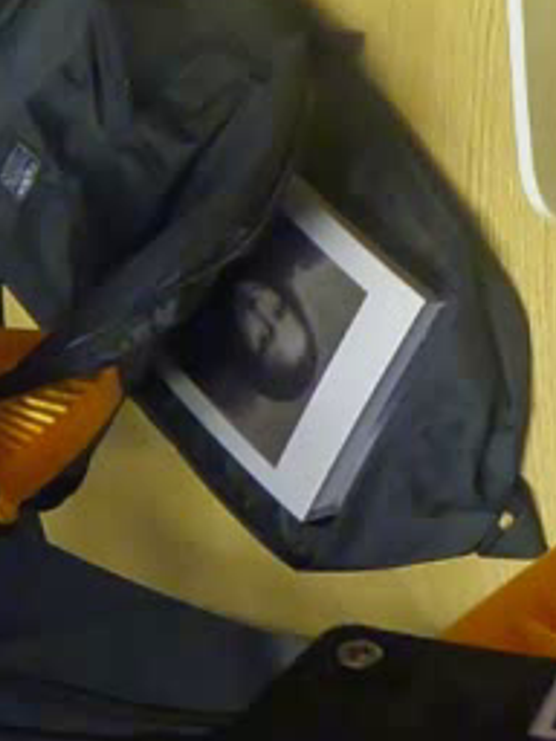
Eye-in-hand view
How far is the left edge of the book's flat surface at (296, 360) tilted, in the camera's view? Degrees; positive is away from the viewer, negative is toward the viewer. 43
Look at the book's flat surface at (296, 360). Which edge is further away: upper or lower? lower
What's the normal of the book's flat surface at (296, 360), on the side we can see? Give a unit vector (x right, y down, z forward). x=-0.70, y=0.13, z=-0.70
